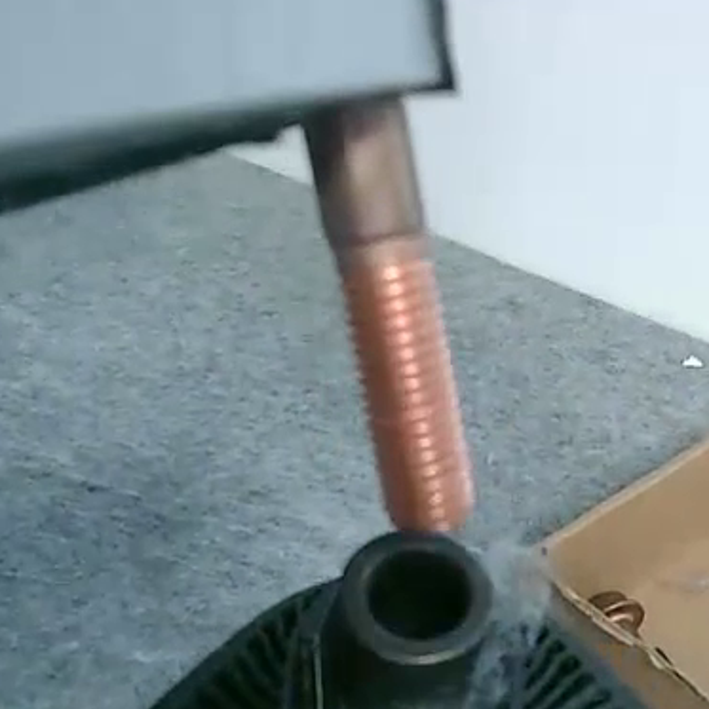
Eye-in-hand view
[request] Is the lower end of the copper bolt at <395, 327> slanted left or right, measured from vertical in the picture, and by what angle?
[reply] Right by 10°.
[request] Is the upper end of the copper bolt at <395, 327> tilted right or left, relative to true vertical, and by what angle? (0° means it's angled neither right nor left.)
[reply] Left by 15°.
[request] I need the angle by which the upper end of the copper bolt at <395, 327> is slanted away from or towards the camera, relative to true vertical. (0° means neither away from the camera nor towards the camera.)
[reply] Away by 9°.
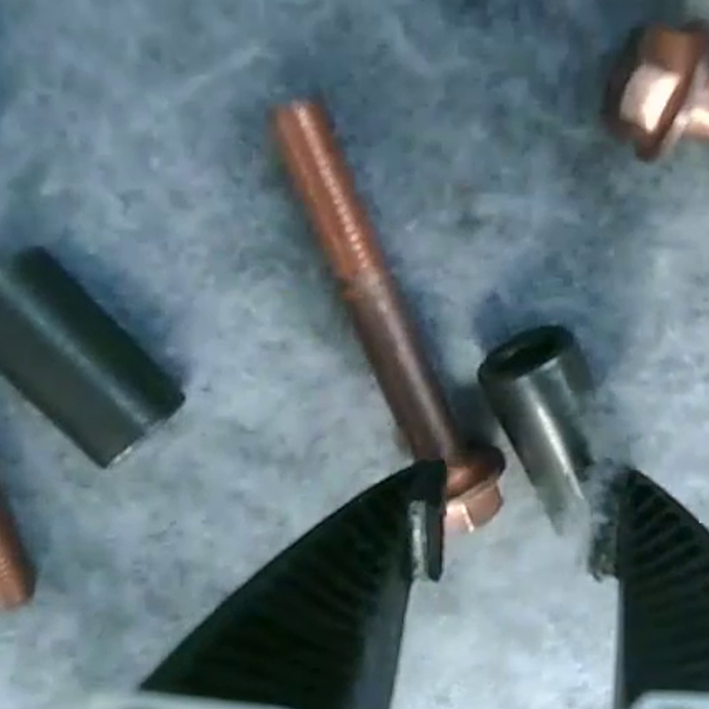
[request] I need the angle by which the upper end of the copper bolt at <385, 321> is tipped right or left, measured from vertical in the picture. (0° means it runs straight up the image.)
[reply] Left by 26°.
